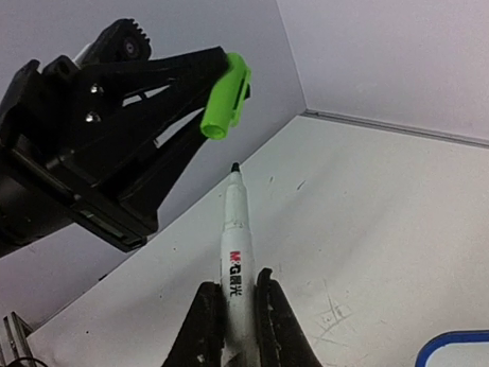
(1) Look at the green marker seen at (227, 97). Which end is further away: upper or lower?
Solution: upper
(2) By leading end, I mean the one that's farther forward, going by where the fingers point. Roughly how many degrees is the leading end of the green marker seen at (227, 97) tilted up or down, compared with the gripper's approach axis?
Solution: 30 degrees up
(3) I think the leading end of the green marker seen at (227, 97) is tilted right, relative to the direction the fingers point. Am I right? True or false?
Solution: true
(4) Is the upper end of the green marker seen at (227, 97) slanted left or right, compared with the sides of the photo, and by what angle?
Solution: 23 degrees right
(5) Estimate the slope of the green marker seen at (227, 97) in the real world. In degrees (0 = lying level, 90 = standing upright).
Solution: 21 degrees
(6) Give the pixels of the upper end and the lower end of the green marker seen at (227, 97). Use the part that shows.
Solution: (245, 56) and (210, 138)
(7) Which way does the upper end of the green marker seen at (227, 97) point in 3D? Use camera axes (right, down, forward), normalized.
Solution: x=0.30, y=-0.88, z=0.38
